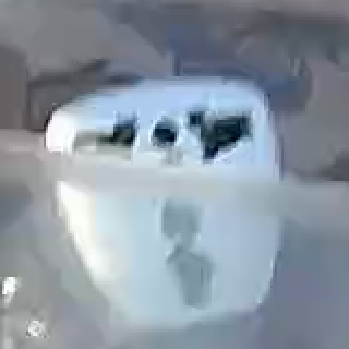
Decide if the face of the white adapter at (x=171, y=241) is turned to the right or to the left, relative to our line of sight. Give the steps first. Normal (right, down, forward): (-0.26, 0.55, -0.79)
Result: left
